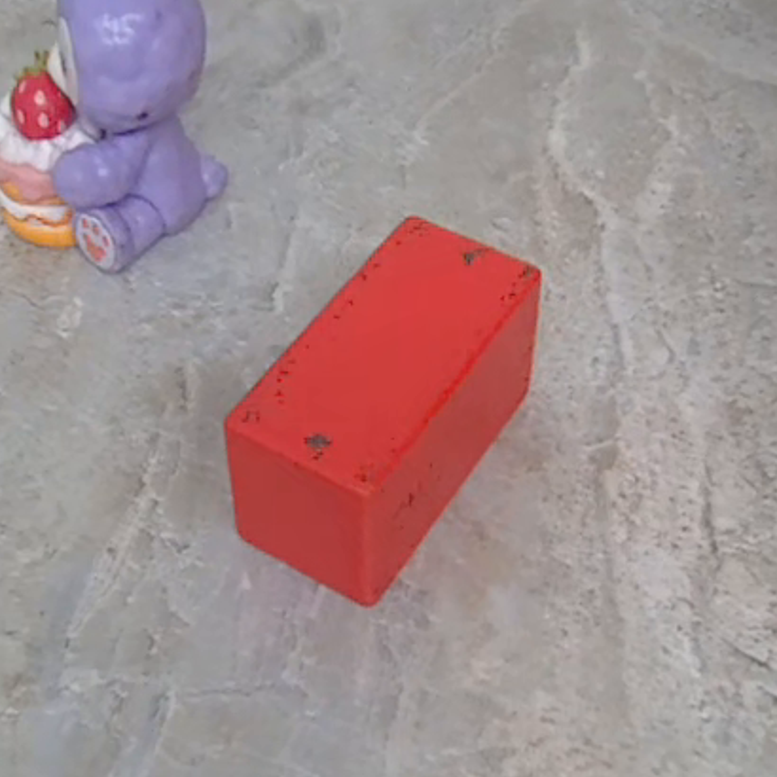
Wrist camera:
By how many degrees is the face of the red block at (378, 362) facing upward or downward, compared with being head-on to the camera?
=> Upward by 45 degrees.
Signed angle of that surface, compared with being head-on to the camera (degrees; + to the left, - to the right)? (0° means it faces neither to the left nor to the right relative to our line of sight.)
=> 3
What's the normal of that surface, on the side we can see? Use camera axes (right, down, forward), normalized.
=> (-0.03, -0.69, -0.72)
